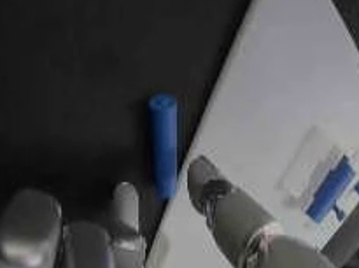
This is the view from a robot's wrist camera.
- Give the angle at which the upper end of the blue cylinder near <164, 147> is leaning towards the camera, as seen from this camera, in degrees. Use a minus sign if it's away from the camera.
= 36
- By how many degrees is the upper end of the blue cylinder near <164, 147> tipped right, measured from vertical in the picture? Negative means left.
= -1
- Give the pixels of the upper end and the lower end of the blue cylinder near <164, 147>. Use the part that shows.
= <164, 95> and <165, 198>
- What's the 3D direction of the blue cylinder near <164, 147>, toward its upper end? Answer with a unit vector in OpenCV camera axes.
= x=0.03, y=-0.85, z=-0.53
